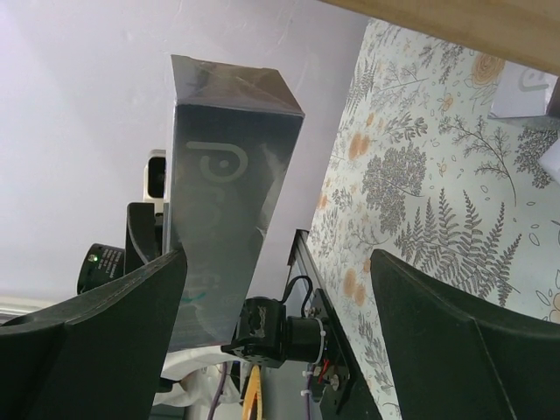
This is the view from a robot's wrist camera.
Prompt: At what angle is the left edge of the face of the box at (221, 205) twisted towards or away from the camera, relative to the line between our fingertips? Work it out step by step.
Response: Normal (right, down, forward): [0.22, 0.70, -0.68]
Line between the fingertips: [1.00, 0.00, -0.01]
Result: 13 degrees towards the camera

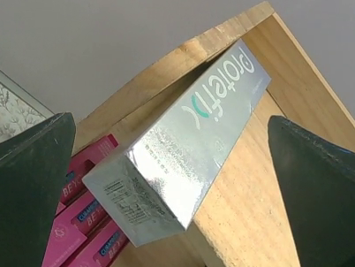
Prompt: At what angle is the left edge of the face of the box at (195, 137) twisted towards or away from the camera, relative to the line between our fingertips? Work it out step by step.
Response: Normal (right, down, forward): [0.67, -0.37, -0.65]
Line between the fingertips: [1.00, 0.00, 0.01]
Result: 41 degrees towards the camera

